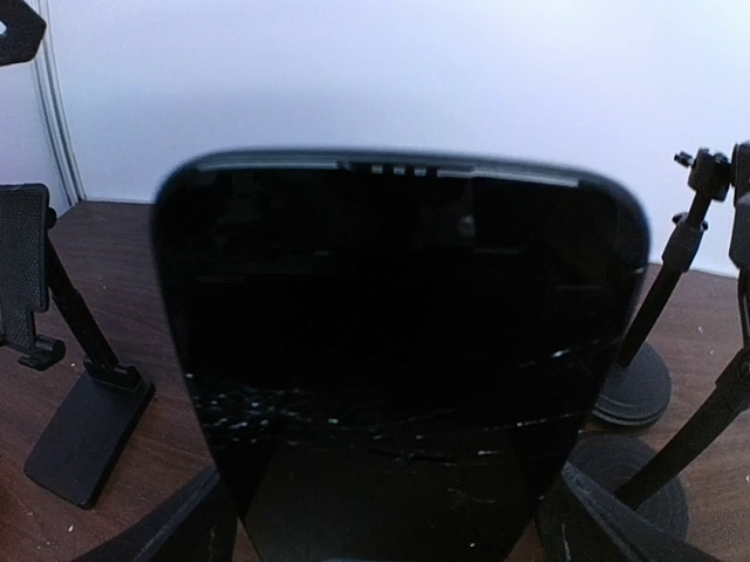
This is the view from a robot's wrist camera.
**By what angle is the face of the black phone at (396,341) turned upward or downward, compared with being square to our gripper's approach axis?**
3° downward.

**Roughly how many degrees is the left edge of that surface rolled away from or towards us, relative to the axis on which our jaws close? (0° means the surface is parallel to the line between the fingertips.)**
1° away from us.

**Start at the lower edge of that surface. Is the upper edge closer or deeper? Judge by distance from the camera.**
Closer.

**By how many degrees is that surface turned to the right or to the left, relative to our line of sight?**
0°.

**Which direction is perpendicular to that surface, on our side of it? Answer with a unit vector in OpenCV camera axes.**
[-0.04, 0.46, -0.89]

